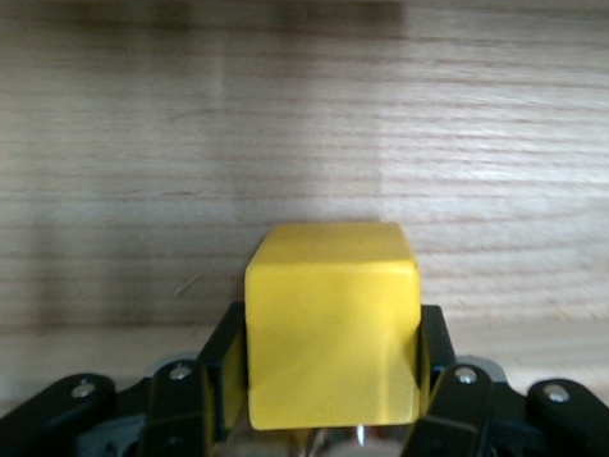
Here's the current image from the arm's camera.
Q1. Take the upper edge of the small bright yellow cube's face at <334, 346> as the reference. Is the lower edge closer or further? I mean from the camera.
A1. further

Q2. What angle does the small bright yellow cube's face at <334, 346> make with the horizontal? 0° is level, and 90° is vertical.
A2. 5 degrees

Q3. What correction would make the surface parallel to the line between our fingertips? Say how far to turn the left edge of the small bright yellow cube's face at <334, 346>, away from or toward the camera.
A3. turn it away from the camera by 1 degree

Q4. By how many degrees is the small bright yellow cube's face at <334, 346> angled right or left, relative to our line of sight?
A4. left by 2 degrees

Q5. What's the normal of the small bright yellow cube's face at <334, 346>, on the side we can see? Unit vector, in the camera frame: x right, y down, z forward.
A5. [-0.10, 0.18, -0.98]

